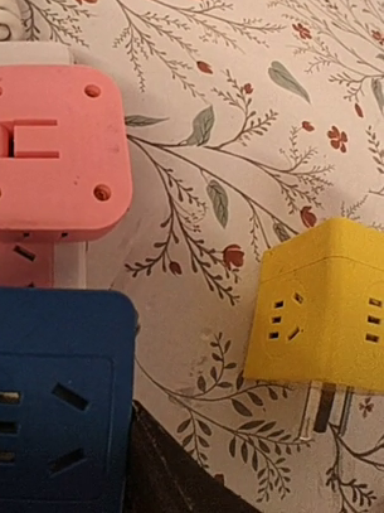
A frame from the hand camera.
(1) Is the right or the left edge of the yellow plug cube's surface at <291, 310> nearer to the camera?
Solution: right
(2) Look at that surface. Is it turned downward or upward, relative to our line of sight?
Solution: up
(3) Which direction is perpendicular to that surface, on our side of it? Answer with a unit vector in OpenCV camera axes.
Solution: (-0.91, -0.25, -0.33)
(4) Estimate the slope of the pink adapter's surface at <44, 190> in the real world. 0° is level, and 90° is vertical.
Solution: 1°
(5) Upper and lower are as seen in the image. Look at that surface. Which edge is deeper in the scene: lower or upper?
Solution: upper
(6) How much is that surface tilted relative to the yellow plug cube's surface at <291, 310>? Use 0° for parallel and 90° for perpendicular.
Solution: 89°
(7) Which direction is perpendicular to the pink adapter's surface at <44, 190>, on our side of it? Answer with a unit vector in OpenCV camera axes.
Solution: (0.36, -0.22, -0.91)
